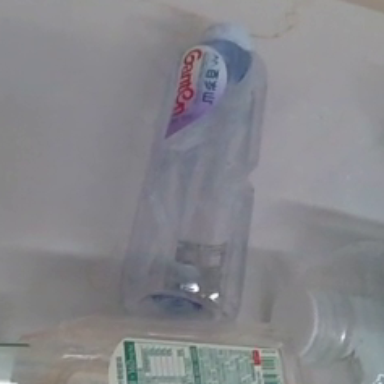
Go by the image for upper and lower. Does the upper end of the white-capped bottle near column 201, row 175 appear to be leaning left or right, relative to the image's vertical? Right.
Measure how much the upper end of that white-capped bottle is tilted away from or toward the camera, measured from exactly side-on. Away from the camera by 33°.
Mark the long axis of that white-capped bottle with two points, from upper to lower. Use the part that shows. column 231, row 24 and column 171, row 323
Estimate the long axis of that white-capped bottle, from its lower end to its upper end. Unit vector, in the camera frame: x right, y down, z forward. x=0.18, y=-0.86, z=0.49
